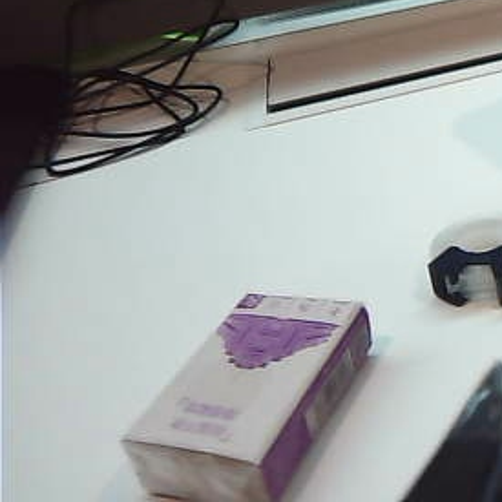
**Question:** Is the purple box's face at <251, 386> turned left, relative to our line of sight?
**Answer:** yes

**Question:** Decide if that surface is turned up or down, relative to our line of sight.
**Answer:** up

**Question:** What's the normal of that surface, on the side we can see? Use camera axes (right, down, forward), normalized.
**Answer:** x=-0.26, y=-0.78, z=-0.57

